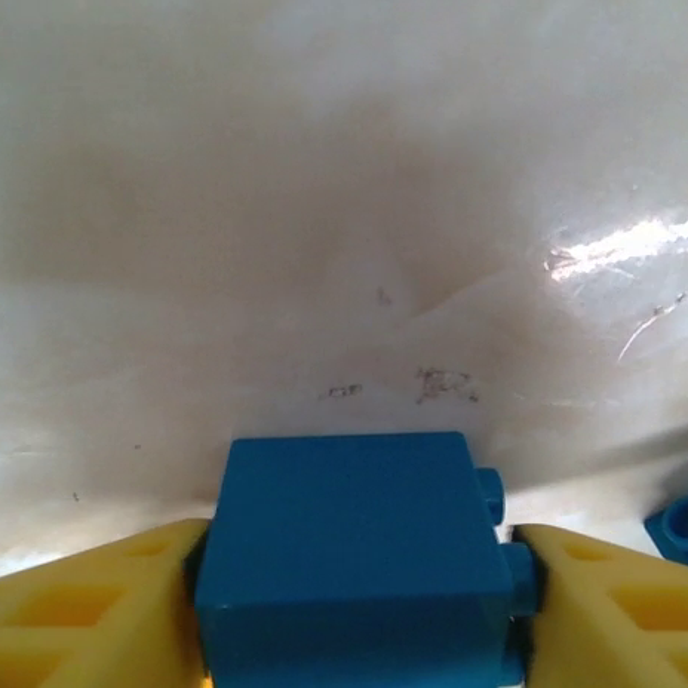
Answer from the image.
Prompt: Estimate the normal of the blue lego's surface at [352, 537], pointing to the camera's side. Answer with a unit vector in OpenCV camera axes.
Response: (-0.03, -0.85, -0.52)

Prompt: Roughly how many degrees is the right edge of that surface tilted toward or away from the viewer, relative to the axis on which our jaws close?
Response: toward by 1°

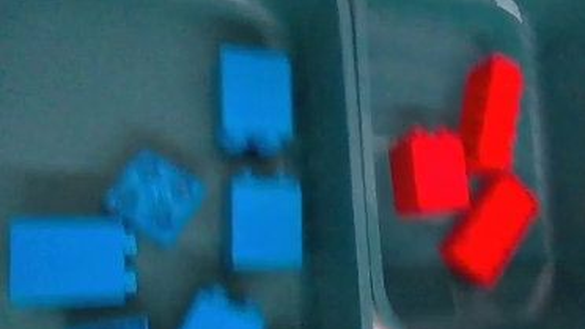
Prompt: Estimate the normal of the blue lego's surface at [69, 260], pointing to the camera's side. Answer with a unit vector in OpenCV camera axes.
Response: (0.27, -0.17, -0.95)

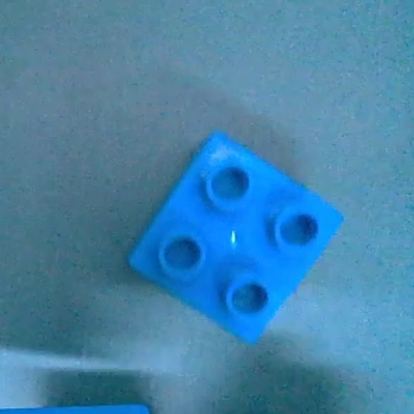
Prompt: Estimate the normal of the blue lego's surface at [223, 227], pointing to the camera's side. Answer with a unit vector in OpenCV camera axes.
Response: (0.15, -0.01, -0.99)

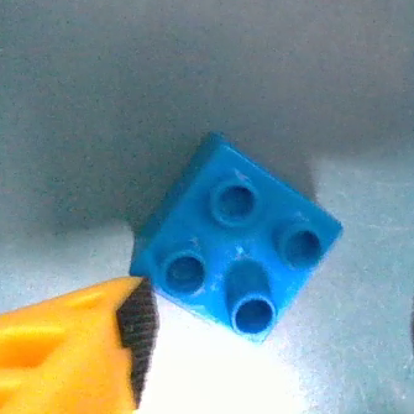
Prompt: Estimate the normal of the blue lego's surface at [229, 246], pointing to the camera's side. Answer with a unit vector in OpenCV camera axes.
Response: (0.07, 0.21, -0.97)

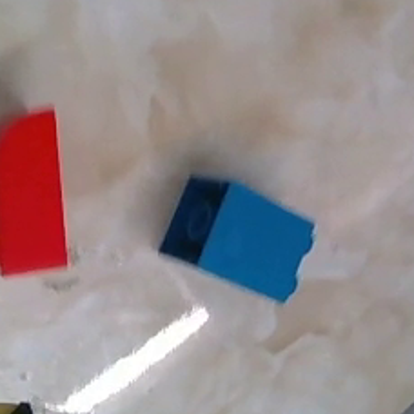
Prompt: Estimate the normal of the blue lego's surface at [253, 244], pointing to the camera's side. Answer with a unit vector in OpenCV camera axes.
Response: (0.45, 0.11, -0.88)

